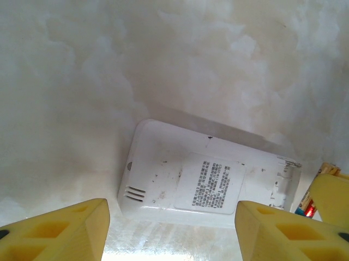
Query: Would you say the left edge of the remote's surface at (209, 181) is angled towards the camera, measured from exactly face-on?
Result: yes
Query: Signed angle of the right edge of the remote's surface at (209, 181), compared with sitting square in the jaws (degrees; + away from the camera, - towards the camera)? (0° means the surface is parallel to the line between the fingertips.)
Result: 22
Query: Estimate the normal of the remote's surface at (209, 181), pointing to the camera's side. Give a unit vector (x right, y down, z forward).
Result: x=0.39, y=0.06, z=-0.92
